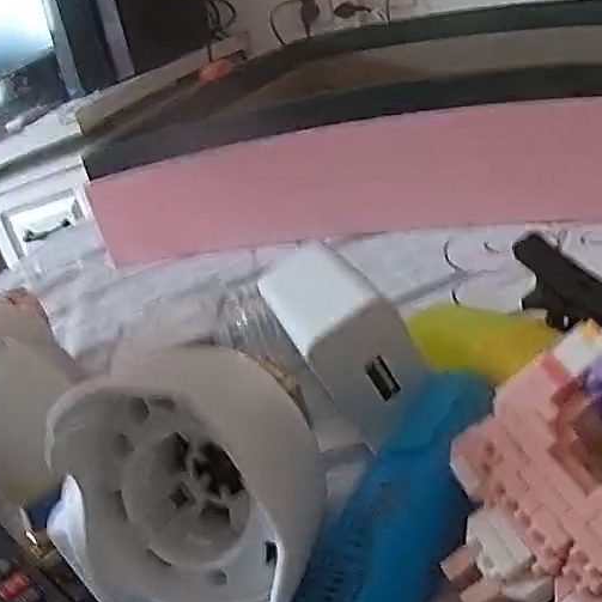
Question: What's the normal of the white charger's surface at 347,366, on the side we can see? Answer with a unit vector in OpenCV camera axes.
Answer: (0.14, 0.33, -0.93)

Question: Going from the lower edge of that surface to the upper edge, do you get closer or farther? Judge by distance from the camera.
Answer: Closer

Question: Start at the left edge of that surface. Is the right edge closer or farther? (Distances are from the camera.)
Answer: Farther

